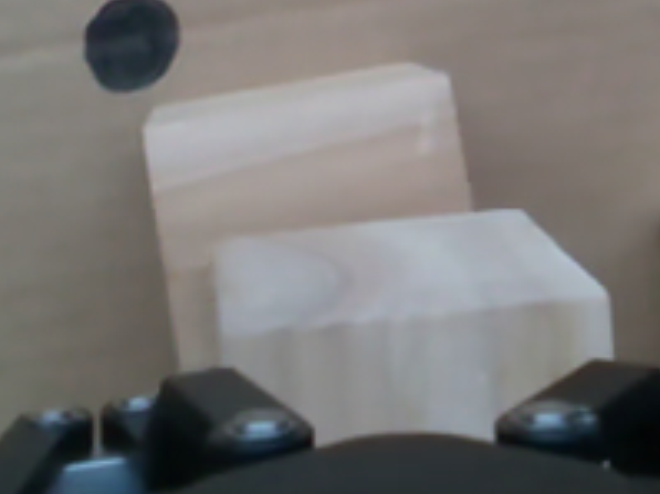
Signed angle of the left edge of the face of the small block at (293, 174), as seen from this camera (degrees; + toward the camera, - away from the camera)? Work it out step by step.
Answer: Normal (right, down, forward): (0.06, 0.11, -0.99)
Result: 2
